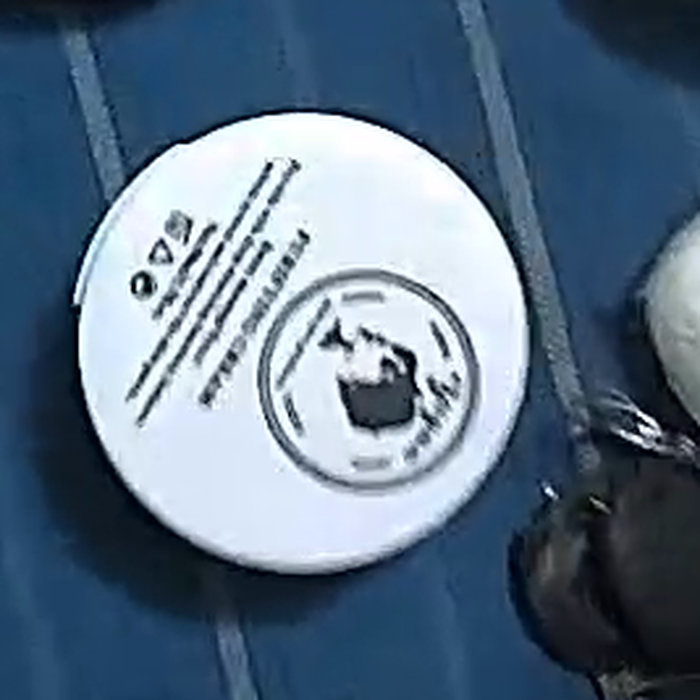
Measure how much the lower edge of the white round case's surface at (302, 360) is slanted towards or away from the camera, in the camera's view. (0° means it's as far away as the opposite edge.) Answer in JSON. {"direction": "towards", "degrees": 2}
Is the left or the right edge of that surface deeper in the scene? the right edge
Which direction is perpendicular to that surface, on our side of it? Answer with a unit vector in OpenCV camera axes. [0.17, -0.04, -0.98]
